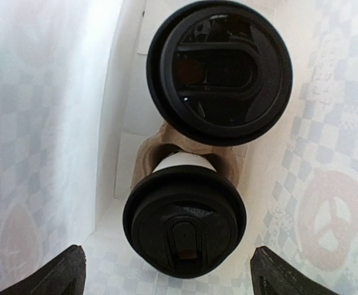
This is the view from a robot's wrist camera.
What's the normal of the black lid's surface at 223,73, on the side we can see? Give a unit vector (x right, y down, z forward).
(-0.02, 0.25, -0.97)
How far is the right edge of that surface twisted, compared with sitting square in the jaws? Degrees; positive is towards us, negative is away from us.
4
